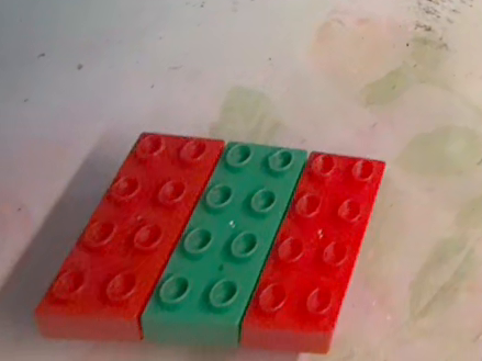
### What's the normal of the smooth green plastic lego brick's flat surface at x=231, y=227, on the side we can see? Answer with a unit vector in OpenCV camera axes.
(-0.15, -0.51, -0.85)

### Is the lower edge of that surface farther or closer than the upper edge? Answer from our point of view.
Closer.

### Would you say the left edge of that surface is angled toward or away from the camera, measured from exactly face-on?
Away.

